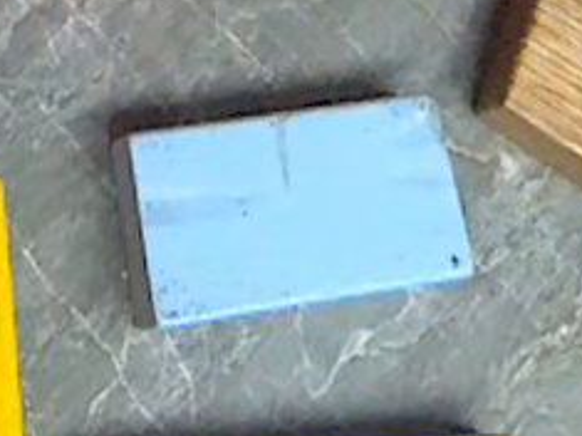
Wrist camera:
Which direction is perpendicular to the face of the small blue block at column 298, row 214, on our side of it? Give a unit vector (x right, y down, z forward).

(0.32, -0.09, -0.94)

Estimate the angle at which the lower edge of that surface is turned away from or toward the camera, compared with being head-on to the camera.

6 deg toward

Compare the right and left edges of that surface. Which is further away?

right

